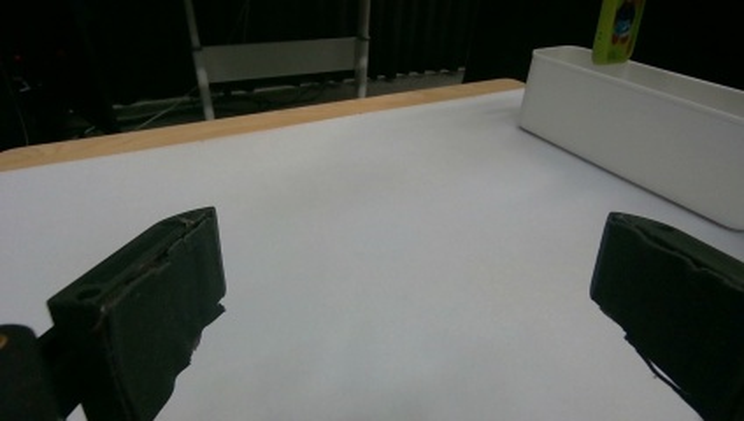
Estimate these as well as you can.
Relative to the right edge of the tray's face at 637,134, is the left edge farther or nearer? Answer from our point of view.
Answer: farther
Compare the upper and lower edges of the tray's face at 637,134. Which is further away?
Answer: the lower edge
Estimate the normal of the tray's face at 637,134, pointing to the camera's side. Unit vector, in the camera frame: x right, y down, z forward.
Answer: (-0.83, 0.33, -0.45)
